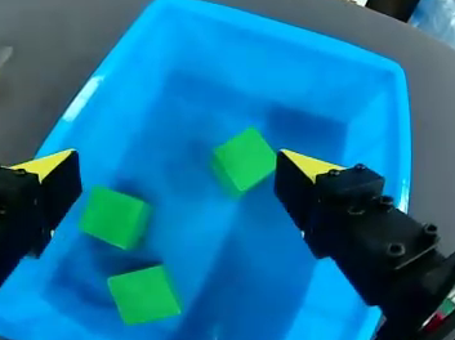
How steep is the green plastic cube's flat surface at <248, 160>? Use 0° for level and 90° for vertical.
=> 7°
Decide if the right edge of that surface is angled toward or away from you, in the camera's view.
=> away
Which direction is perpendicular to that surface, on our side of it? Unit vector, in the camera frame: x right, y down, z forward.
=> x=0.10, y=-0.14, z=-0.99
